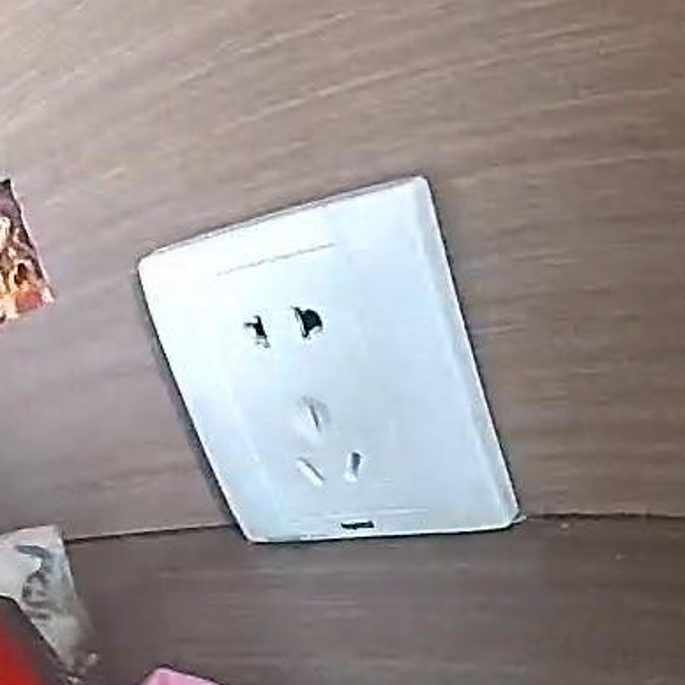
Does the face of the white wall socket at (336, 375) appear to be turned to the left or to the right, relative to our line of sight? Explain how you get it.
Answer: Normal (right, down, forward): (-0.55, 0.42, -0.72)
Result: to the left
